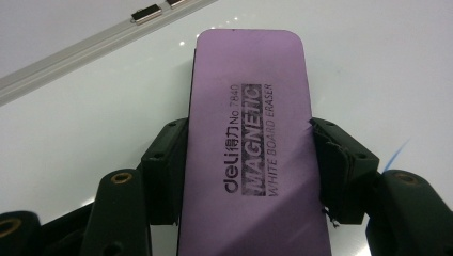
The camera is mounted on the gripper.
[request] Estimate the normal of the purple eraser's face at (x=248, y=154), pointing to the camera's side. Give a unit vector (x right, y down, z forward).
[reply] x=0.03, y=-0.37, z=-0.93
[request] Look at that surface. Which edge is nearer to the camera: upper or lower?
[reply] lower
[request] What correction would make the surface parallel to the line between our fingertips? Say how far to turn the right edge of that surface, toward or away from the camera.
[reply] turn it 1° toward the camera
